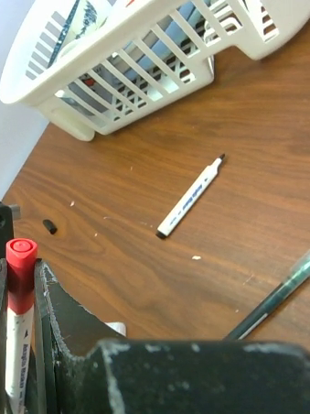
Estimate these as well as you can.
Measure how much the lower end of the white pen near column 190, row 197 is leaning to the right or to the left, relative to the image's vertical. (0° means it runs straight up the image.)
39° to the left
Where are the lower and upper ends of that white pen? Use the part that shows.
column 158, row 237 and column 225, row 154
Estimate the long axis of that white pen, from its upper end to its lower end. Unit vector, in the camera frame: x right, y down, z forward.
(-0.60, 0.79, -0.07)
